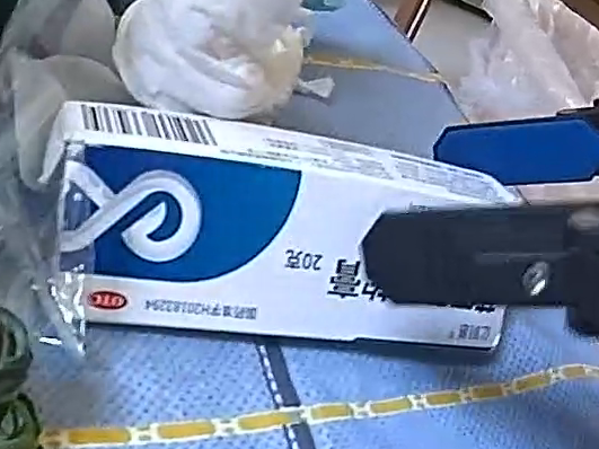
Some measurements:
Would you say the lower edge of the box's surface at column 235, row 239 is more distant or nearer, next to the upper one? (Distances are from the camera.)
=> more distant
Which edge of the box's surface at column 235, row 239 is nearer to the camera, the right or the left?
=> left
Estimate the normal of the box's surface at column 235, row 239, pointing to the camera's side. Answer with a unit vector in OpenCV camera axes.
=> (0.38, 0.36, -0.85)
